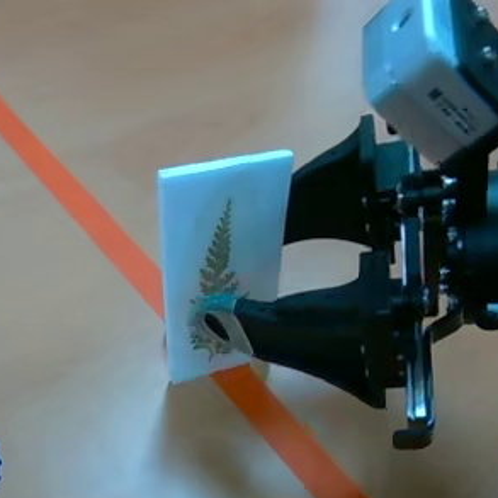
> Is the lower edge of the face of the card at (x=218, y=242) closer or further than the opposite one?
Further
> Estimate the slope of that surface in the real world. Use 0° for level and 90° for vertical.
83°
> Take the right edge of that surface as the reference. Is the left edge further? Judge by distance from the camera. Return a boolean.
False
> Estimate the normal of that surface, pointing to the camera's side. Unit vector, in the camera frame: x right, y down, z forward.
x=0.37, y=0.55, z=-0.75
